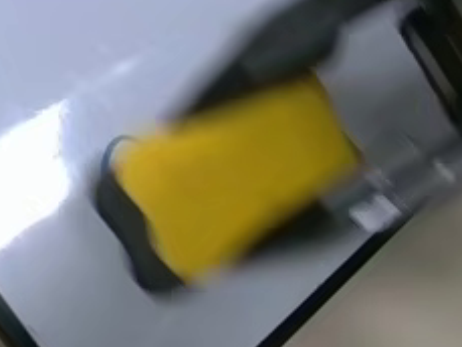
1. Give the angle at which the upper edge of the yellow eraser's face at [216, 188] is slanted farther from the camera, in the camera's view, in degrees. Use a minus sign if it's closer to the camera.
4
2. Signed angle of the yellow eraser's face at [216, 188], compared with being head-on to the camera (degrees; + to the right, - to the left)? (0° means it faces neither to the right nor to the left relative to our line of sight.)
11
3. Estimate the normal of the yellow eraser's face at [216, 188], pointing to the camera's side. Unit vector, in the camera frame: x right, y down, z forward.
x=0.21, y=-0.09, z=-0.97
